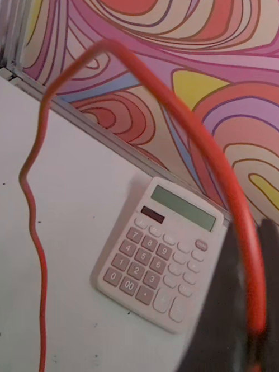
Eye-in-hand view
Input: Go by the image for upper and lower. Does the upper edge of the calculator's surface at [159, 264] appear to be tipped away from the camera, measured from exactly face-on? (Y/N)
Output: Y
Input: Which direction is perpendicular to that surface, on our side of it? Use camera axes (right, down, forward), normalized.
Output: (0.20, -0.46, -0.86)
